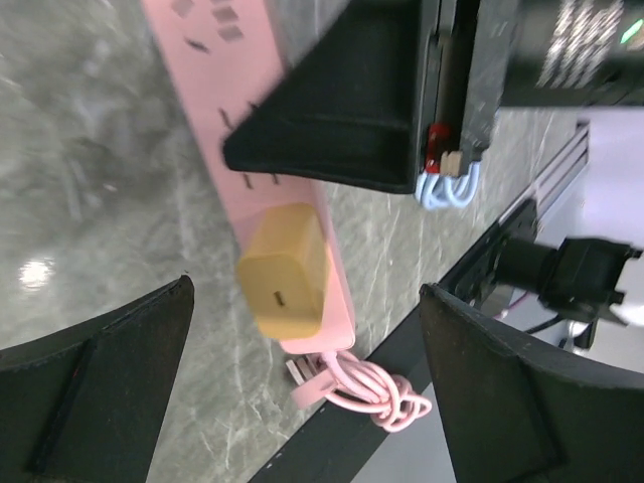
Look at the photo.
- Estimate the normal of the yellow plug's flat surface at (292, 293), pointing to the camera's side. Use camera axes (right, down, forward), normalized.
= x=-0.18, y=0.45, z=-0.87
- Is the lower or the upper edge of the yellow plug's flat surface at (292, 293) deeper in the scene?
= the lower edge
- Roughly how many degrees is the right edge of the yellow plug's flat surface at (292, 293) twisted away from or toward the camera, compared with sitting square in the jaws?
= 10 degrees toward the camera
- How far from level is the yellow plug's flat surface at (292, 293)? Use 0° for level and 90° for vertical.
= 51 degrees
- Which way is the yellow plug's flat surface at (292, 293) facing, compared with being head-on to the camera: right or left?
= left
